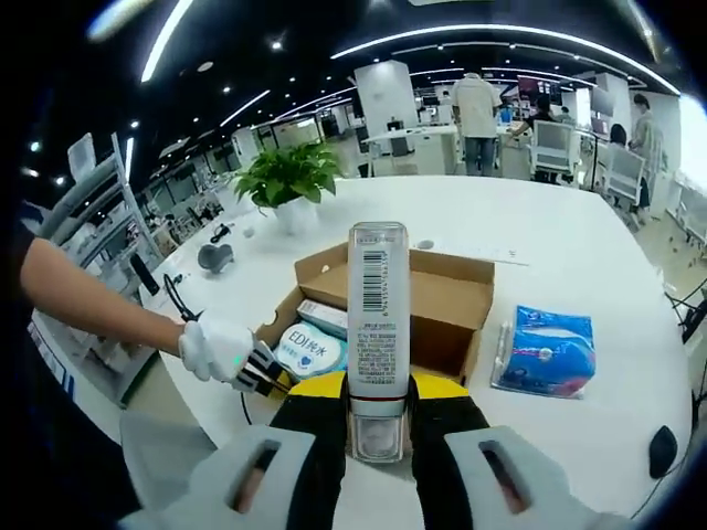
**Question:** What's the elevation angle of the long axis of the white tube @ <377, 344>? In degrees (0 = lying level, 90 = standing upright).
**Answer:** 45°

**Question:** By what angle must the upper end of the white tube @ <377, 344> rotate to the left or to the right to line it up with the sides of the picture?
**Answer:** turn it left by 1°

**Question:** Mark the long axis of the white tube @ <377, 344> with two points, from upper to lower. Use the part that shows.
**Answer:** <378, 222> and <375, 464>

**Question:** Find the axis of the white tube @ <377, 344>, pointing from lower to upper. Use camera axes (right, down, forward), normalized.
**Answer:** x=0.02, y=-0.99, z=0.12

